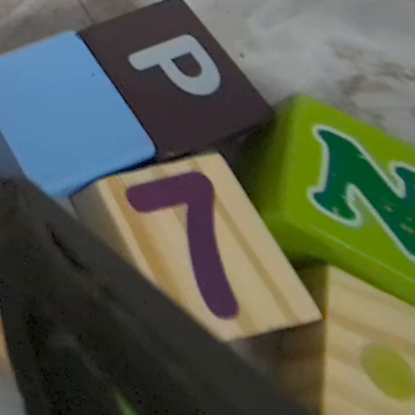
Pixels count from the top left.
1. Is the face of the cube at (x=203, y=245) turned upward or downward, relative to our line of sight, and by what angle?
15° up
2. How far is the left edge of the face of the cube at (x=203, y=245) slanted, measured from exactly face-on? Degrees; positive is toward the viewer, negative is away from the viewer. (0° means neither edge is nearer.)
31
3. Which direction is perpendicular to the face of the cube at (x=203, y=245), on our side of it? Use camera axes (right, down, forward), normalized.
x=0.50, y=-0.26, z=-0.82
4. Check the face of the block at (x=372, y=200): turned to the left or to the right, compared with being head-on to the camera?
right
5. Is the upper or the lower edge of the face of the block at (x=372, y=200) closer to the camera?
lower
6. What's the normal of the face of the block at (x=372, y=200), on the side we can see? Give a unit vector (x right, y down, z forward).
x=0.45, y=-0.28, z=-0.85
